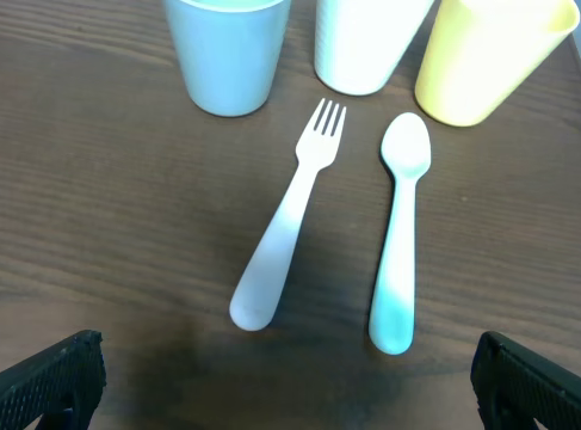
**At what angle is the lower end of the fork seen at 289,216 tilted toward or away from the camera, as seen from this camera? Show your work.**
Ends: lower 245,329; upper 333,102
Axis, upper to lower (right, down, forward): x=-0.30, y=0.78, z=-0.54
Result: toward by 36°

